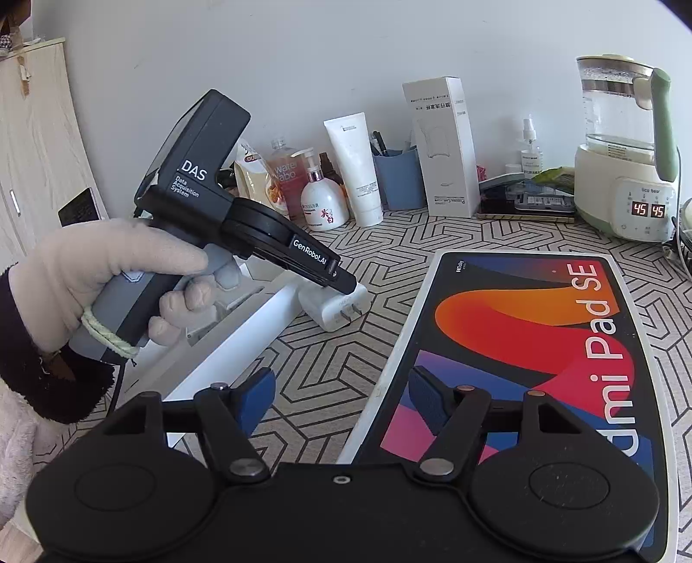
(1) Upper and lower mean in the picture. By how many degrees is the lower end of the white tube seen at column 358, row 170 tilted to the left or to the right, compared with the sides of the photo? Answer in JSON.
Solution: {"direction": "right", "degrees": 14}
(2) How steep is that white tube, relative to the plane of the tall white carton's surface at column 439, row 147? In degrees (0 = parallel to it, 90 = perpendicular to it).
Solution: 4°
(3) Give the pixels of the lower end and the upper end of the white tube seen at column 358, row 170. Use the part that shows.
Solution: column 370, row 225 and column 344, row 116
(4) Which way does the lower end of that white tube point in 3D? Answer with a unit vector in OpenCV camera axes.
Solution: x=0.23, y=0.88, z=0.40
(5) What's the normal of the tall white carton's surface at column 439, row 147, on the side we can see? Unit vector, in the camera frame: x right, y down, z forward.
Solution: x=-0.59, y=0.52, z=-0.62
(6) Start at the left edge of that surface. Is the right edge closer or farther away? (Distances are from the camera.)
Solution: Closer
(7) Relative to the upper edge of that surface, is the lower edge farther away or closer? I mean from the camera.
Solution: Farther away
